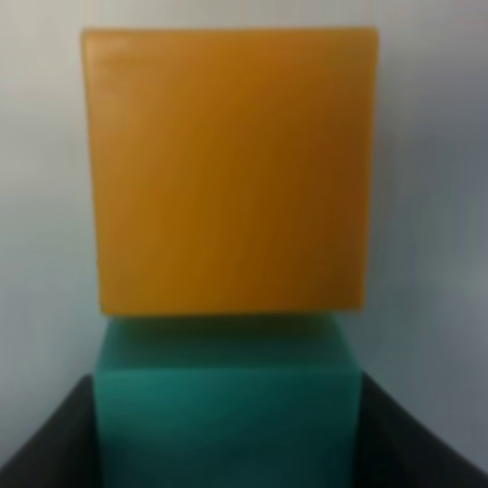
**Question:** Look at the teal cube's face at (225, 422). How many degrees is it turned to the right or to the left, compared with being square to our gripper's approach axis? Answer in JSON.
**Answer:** {"direction": "none", "degrees": 0}

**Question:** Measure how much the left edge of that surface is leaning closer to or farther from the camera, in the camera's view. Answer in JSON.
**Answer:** {"direction": "closer", "degrees": 5}

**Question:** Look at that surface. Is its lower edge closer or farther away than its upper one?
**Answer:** farther away

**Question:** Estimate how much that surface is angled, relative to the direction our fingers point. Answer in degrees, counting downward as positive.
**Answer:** -9

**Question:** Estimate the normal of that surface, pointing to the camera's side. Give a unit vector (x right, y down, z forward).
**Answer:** (0.11, 0.24, -0.96)

